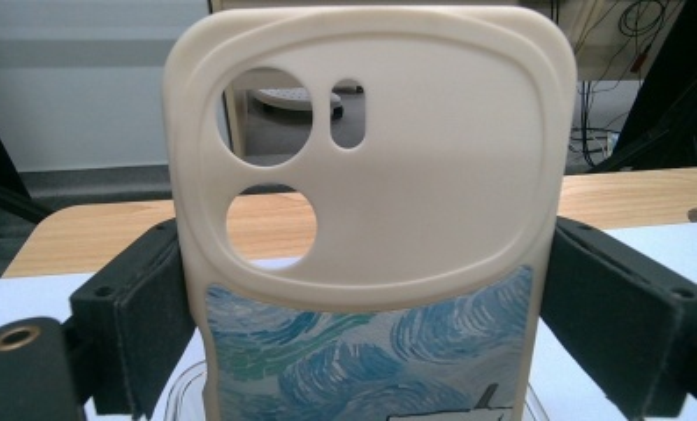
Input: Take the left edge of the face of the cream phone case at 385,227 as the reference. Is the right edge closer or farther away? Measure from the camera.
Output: farther away
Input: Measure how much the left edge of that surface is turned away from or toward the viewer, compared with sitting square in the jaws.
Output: 2 deg toward
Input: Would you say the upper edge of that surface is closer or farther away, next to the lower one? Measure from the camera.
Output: closer
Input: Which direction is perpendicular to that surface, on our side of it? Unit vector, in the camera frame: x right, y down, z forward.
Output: x=0.10, y=0.28, z=-0.95
